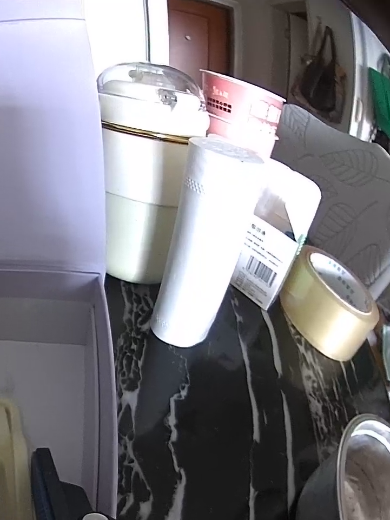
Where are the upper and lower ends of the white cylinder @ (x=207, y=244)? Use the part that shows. (x=232, y=142) and (x=170, y=344)
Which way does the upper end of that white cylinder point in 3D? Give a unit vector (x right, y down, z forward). (0.30, -0.82, -0.49)
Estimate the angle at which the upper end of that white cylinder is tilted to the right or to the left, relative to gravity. 1° to the left
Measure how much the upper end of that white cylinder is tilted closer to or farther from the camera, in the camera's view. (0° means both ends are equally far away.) 29° closer to the camera
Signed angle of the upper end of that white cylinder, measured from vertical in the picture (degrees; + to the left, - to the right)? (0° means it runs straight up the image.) -17
